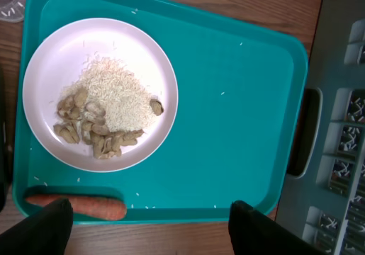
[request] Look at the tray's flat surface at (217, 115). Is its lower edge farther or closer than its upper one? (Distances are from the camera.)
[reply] Farther
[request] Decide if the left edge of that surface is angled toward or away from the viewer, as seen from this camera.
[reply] Toward
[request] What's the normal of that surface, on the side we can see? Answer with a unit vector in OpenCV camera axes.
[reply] [0.43, 0.16, -0.89]
